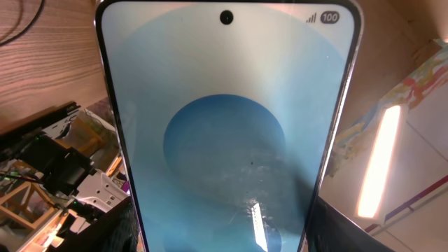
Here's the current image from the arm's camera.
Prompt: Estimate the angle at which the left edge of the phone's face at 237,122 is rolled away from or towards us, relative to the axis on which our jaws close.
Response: away from us by 2°

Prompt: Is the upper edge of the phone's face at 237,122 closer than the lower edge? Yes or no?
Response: yes

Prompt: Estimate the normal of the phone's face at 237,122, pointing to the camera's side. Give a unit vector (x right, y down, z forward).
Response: x=-0.05, y=0.38, z=-0.92

